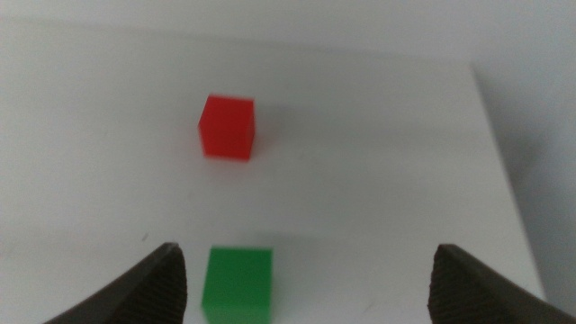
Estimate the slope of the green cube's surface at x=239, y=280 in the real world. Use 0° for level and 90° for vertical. 2°.
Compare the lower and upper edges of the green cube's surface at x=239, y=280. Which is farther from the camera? The upper edge.
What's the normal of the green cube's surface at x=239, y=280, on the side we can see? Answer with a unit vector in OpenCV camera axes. [0.09, -0.63, -0.77]
